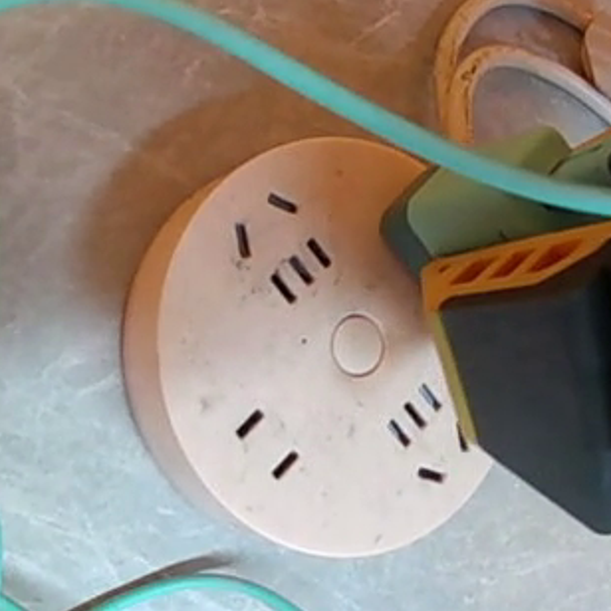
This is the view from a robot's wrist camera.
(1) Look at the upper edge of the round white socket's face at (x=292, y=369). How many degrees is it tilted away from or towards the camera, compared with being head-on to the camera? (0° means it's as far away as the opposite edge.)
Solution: 1 degree away
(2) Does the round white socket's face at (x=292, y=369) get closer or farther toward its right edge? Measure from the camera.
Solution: Farther
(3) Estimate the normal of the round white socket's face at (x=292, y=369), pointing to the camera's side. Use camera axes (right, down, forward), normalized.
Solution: x=0.44, y=-0.09, z=-0.89
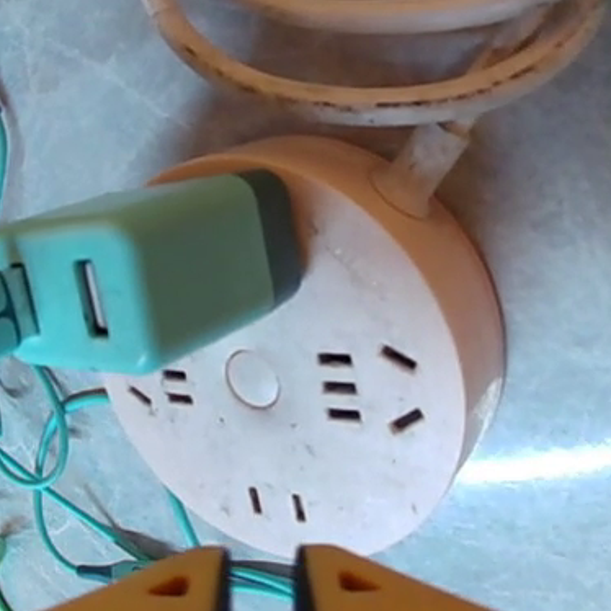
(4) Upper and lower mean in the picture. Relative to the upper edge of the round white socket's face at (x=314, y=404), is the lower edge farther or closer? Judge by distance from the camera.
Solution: Farther
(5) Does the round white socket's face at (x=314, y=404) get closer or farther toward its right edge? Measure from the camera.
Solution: Closer
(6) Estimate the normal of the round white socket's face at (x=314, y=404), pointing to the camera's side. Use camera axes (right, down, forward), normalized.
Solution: x=-0.49, y=0.33, z=-0.81
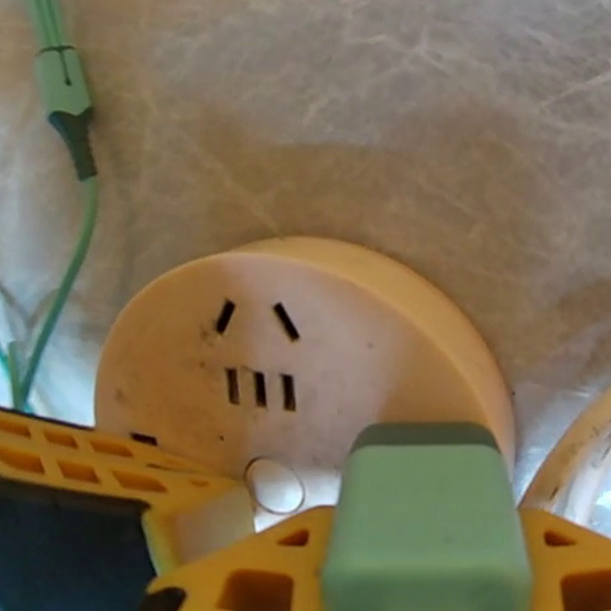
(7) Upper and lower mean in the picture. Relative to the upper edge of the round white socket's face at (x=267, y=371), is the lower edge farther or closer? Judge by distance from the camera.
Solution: Farther
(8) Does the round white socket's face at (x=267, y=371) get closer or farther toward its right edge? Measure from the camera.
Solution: Closer
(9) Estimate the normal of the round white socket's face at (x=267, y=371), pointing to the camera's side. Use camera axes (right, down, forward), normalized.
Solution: x=-0.35, y=0.22, z=-0.91
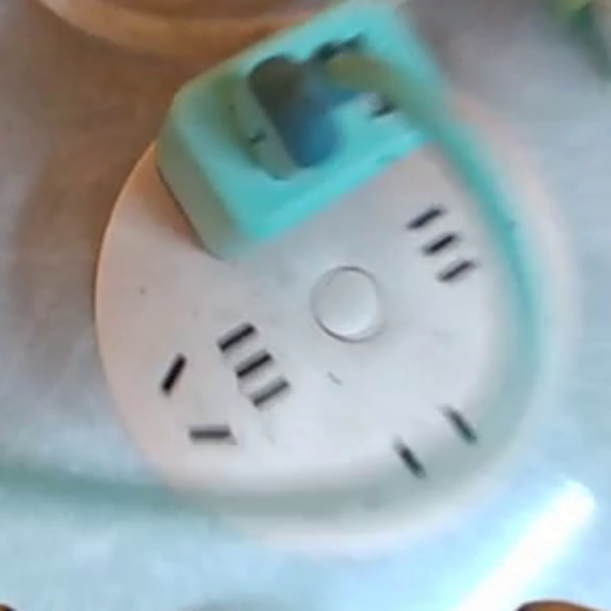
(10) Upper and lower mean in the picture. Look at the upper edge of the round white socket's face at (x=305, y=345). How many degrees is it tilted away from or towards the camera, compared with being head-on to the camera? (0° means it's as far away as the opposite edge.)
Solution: 2 degrees towards
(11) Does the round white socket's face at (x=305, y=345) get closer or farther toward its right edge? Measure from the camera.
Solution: Farther
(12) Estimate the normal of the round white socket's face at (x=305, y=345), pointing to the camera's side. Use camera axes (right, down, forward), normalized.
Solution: x=0.20, y=0.00, z=-0.98
